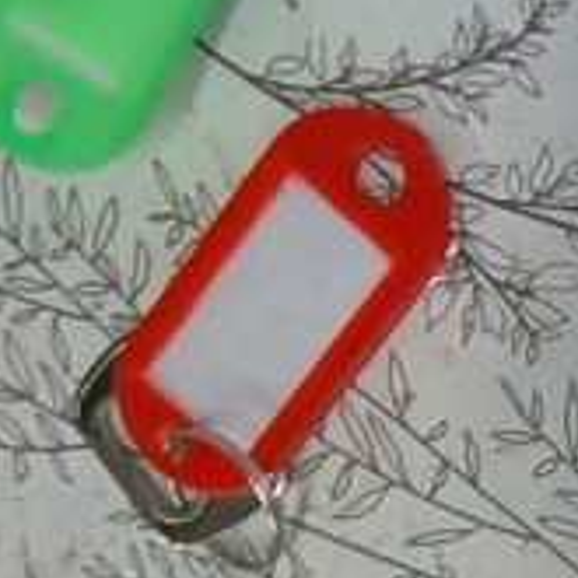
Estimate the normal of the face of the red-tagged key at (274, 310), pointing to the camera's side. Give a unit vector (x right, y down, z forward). (-0.39, -0.02, -0.92)
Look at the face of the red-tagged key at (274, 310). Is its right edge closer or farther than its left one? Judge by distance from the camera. closer
